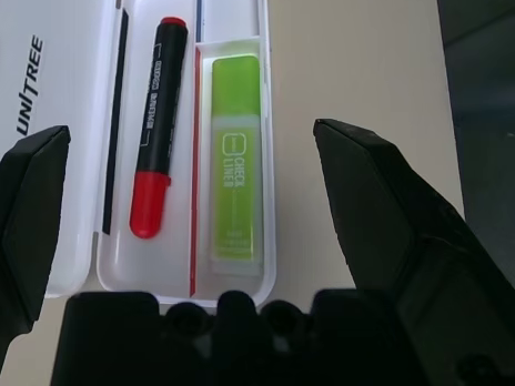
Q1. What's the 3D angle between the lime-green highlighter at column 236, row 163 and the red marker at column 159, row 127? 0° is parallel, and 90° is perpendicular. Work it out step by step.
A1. Ends: lower column 235, row 275; upper column 236, row 56
Axis, upper to lower (right, down, forward): x=0.00, y=0.99, z=-0.16
Other ends: upper column 176, row 18; lower column 141, row 238
Other axis, lower to upper: x=0.14, y=-0.99, z=0.03
Result: 11 degrees.

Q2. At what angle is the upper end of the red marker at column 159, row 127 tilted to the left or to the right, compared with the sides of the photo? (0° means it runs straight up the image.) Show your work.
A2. Ends: upper column 176, row 18; lower column 141, row 238
Result: Right by 9 degrees.

